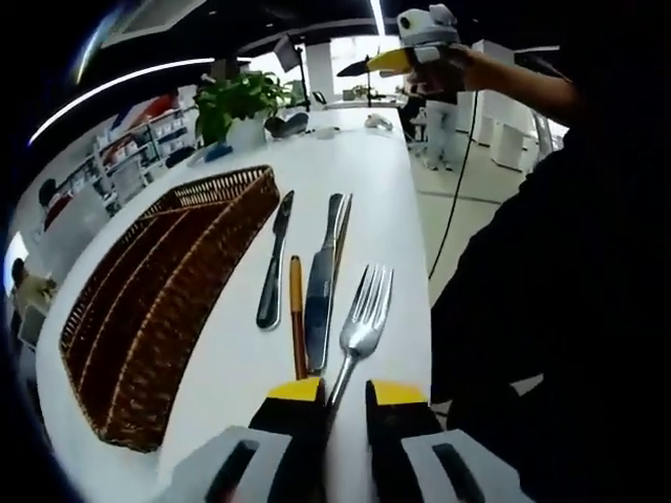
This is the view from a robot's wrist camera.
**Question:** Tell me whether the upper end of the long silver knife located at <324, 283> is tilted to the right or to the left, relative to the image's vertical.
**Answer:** To the right

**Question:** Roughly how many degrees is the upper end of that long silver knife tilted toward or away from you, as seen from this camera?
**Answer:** Away from me by 51°

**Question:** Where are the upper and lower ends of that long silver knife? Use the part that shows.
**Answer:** <343, 193> and <308, 373>

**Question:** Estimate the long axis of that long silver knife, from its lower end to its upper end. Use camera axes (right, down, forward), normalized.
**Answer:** [0.11, -0.64, 0.76]

